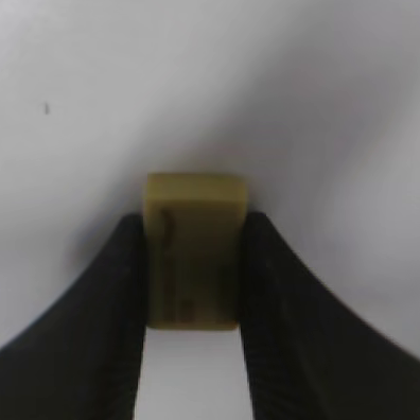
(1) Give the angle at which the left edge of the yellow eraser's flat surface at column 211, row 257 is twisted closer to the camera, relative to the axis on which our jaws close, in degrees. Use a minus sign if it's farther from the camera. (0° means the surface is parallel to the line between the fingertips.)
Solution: -1
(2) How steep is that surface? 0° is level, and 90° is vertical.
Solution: 6 deg.
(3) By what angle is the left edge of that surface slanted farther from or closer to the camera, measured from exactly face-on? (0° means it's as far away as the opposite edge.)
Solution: 2 deg closer.
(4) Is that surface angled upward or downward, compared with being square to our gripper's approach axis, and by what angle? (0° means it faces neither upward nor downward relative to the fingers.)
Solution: 7 deg up.
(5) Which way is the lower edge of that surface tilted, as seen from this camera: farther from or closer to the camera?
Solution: Farther.
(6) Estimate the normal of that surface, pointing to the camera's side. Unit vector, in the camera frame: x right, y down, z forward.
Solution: (0.03, 0.41, -0.91)
